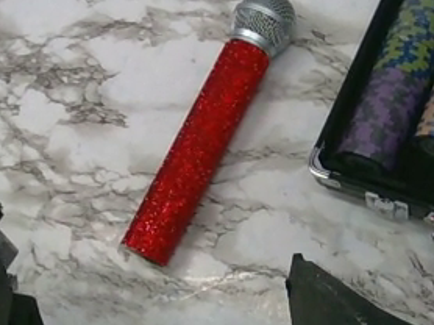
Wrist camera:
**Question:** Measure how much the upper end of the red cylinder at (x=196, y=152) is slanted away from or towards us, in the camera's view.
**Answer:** Away from us by 12°

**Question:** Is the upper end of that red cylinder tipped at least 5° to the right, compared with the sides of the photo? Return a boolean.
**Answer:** True

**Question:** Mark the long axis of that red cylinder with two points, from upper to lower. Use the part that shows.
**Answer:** (x=248, y=42) and (x=146, y=258)

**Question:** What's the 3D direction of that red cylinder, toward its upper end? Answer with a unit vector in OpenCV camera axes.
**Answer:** (0.41, -0.89, 0.19)

